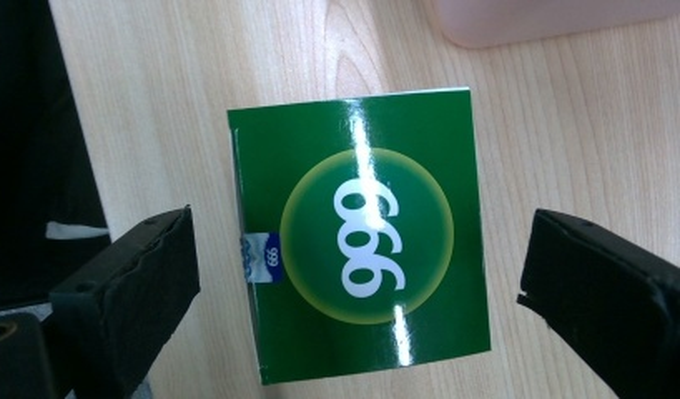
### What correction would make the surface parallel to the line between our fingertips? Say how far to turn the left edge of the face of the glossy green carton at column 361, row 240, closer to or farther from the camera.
Turn it farther from the camera by 4°

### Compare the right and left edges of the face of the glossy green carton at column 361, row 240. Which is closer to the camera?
Left

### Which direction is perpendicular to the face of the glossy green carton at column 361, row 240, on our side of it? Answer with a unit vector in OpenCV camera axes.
(0.11, 0.04, -0.99)

